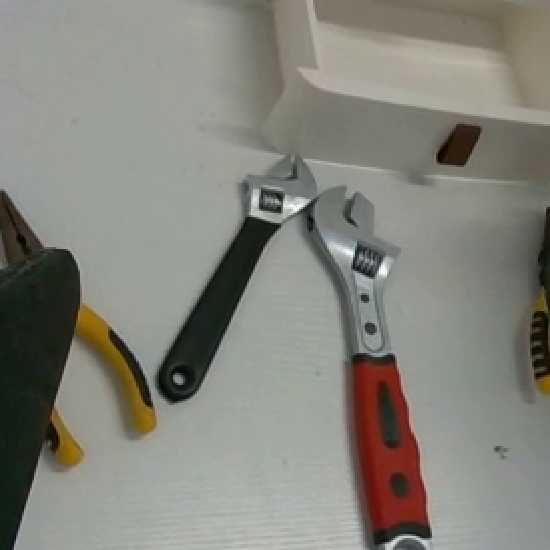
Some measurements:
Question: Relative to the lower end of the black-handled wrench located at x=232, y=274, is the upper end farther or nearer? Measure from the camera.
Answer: Farther

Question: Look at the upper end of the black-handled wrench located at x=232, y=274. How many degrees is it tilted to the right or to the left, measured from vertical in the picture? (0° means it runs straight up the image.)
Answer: 27° right

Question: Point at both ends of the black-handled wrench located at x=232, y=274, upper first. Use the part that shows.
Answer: x=295, y=154 and x=167, y=400

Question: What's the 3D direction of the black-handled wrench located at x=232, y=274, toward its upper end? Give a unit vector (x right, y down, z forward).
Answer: (0.36, -0.77, 0.53)

